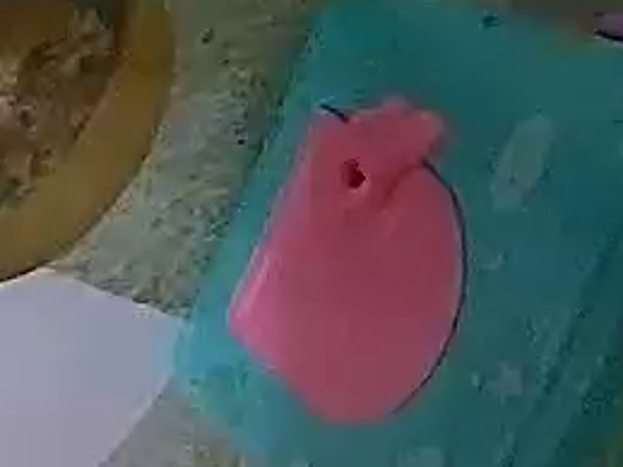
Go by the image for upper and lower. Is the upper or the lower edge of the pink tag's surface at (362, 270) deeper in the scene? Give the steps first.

Normal (right, down, forward): [-0.82, -0.15, -0.55]
Result: upper

